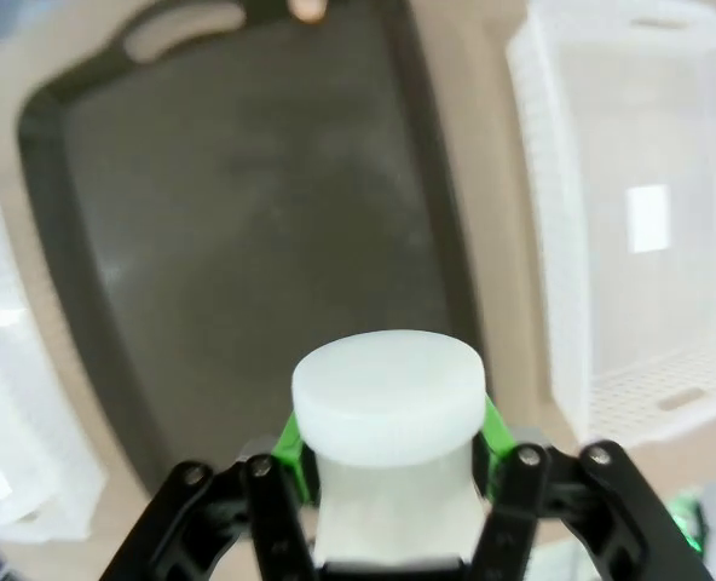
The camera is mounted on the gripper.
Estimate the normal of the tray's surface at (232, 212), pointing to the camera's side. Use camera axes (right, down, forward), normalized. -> x=0.03, y=0.26, z=-0.96
